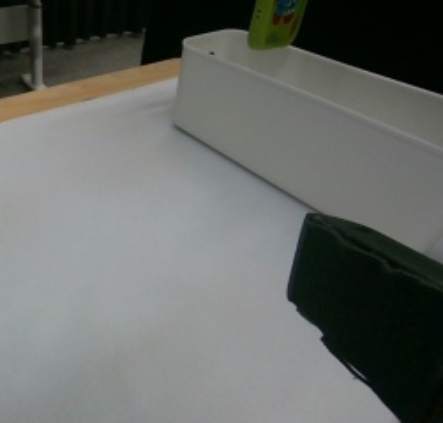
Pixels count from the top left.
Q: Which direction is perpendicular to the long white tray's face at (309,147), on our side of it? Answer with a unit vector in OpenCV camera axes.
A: [-0.63, 0.39, -0.67]
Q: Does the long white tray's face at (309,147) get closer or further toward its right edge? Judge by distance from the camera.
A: Closer
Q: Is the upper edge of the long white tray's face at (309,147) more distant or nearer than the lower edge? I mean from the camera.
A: Nearer
